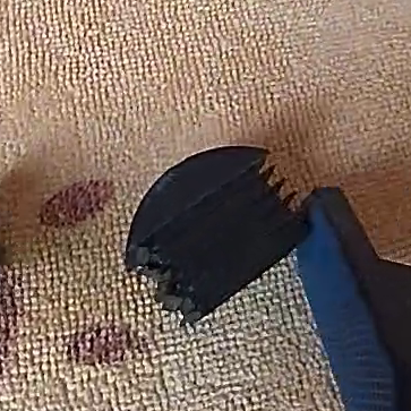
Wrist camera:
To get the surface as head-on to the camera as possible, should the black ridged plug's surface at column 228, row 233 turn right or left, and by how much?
Turn it left by 15 deg
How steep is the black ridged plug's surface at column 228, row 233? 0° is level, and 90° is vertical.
22 deg
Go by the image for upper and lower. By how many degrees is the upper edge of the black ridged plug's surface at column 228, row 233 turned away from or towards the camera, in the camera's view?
Towards the camera by 4 deg
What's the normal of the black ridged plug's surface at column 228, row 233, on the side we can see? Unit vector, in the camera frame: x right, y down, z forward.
[0.22, 0.03, -0.97]
